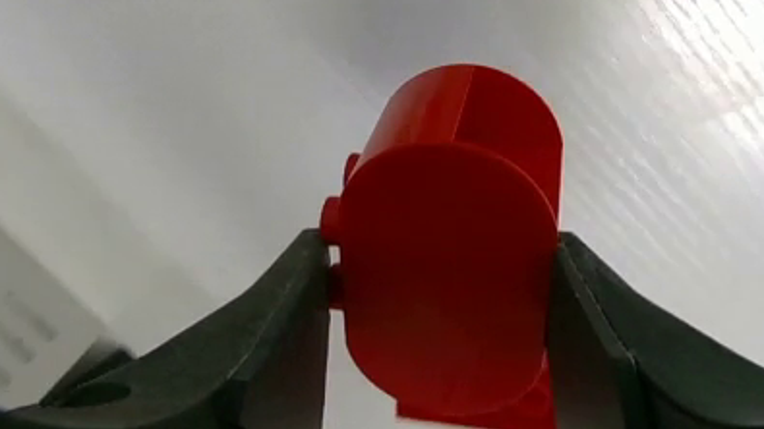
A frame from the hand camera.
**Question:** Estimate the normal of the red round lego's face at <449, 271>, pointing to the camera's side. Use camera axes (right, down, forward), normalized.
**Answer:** [-0.18, 0.48, -0.86]

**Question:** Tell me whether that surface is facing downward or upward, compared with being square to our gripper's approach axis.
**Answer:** Up.

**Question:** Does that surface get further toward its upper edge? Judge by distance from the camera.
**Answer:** No.

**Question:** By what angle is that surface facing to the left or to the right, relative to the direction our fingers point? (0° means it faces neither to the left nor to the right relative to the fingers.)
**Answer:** 7° left.

